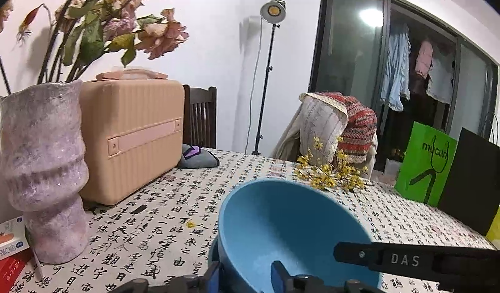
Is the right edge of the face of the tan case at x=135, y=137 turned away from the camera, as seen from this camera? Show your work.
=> Normal (right, down, forward): (0.97, 0.17, -0.19)
Result: yes
